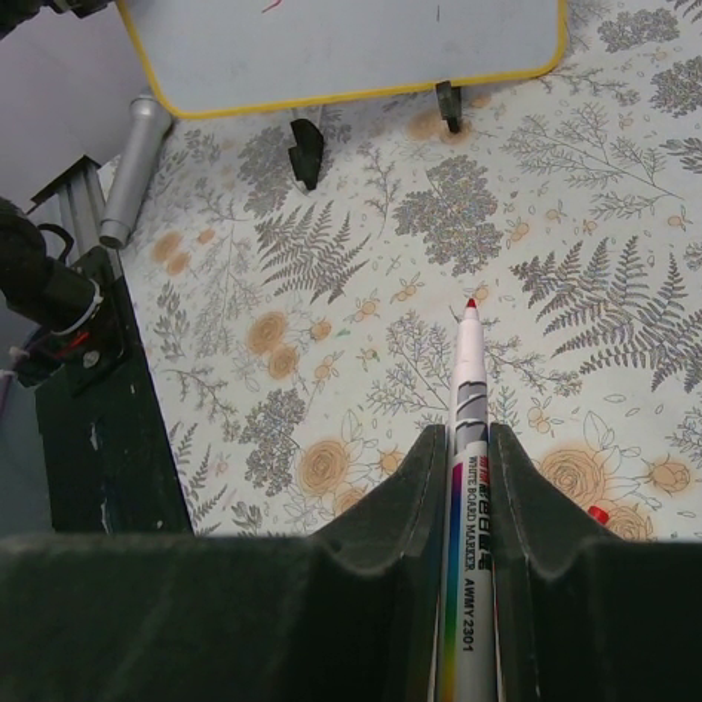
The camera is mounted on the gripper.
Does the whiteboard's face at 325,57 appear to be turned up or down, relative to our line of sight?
down
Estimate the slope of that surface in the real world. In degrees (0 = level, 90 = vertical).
73°
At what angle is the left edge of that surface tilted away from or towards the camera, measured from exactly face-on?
away by 6°
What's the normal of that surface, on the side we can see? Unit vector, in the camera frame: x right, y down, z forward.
(-0.05, 0.62, -0.79)
